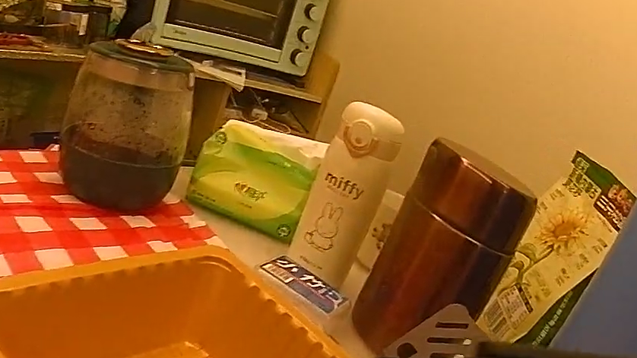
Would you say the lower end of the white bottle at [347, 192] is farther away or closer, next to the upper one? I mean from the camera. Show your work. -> Ends: lower [314, 278]; upper [376, 107]
Axis, upper to lower (right, down, forward): [-0.33, 0.91, 0.26]
Result: Farther away
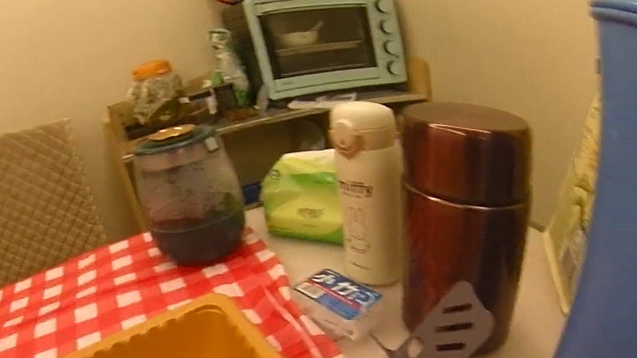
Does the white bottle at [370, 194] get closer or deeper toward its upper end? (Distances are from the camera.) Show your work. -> Ends: upper [361, 101]; lower [374, 287]
Axis, lower to upper (right, down, forward): [-0.10, -0.94, -0.33]
Result: Closer
